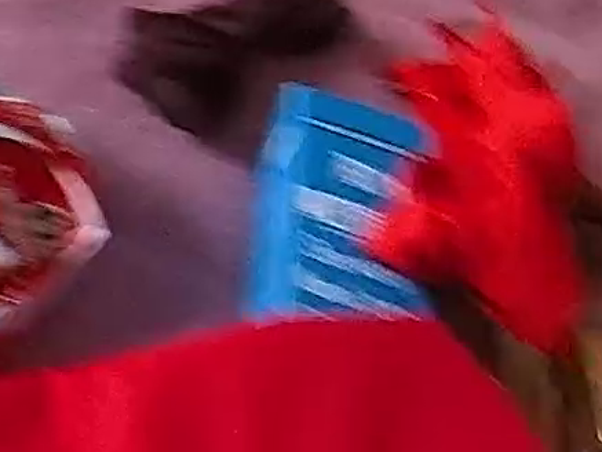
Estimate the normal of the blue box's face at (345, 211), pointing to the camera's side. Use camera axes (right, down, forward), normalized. x=0.29, y=-0.51, z=-0.81
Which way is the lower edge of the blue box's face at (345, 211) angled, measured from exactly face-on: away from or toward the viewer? toward the viewer
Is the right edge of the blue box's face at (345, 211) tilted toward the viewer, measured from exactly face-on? no
